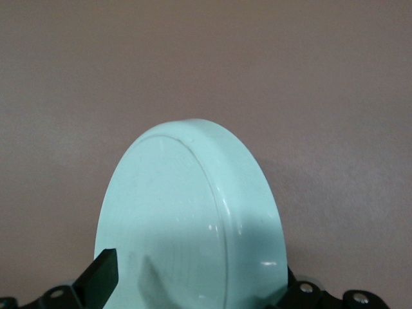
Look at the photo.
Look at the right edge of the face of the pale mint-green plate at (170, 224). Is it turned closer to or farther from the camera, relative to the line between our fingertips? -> closer
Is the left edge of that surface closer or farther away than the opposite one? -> farther away
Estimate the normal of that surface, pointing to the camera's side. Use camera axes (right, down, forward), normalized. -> [-0.71, -0.13, -0.69]
